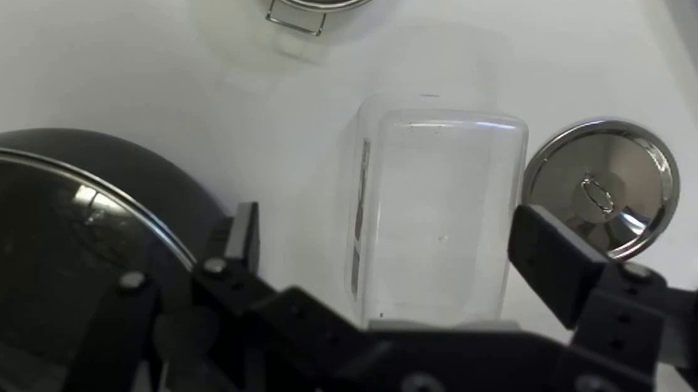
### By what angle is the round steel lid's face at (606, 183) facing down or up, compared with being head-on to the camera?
15 deg down

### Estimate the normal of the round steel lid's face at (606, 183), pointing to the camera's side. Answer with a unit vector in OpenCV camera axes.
x=0.05, y=0.26, z=-0.96

